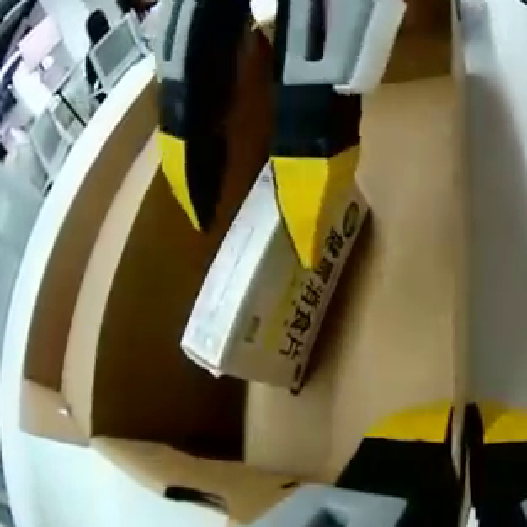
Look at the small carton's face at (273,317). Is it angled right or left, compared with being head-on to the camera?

Right

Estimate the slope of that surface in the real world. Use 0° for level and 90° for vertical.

89°

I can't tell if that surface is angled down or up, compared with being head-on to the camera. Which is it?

Down

